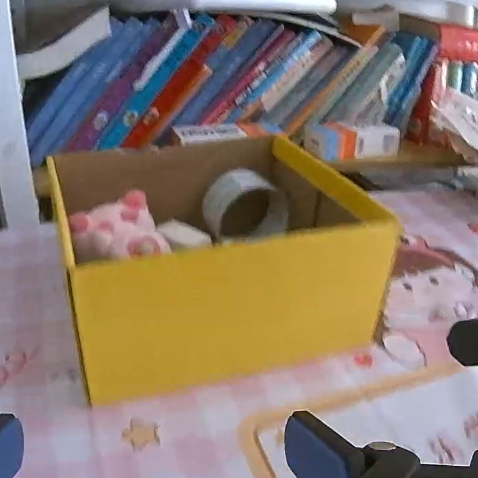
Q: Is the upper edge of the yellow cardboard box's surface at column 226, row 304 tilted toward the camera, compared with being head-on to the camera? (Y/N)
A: Y
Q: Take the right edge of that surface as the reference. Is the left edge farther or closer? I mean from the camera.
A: Closer
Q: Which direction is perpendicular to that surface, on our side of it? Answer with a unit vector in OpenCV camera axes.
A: (0.37, 0.47, -0.80)
